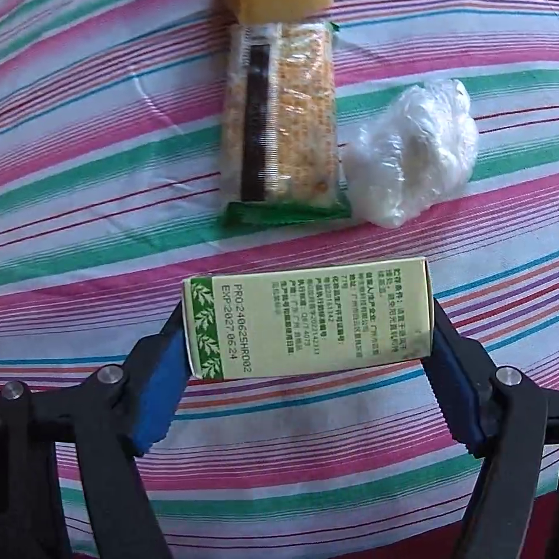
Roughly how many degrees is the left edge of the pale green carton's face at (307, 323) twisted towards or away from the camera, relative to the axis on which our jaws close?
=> 0°
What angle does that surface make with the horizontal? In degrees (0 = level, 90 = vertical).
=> 7°
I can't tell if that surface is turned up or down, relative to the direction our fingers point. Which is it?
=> Up
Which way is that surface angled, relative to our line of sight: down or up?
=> Down
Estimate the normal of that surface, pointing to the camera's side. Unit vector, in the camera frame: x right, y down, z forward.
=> [-0.07, 0.07, -0.99]
